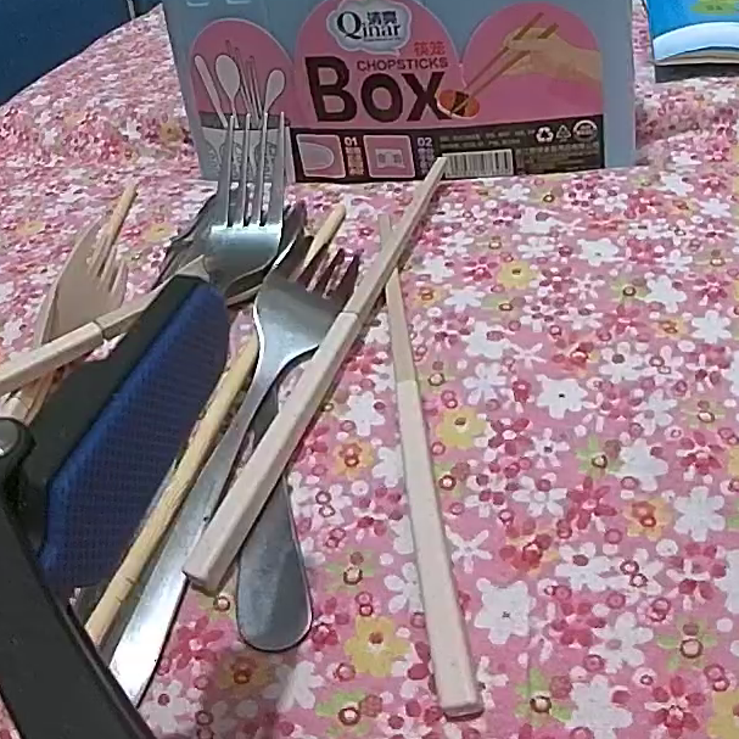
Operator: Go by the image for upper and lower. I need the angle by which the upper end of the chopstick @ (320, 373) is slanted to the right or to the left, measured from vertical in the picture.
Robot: Right by 31 degrees
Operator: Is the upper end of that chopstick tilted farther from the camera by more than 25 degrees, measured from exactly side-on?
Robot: Yes
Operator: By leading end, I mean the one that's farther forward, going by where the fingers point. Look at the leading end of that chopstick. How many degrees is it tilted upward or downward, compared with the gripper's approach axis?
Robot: Up by 9 degrees
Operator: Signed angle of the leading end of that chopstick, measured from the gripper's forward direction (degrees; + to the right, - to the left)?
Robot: 12
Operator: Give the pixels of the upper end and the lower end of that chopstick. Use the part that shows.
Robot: (448, 161) and (197, 583)
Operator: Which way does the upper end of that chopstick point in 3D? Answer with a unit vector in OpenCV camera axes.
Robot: (0.38, -0.70, 0.60)
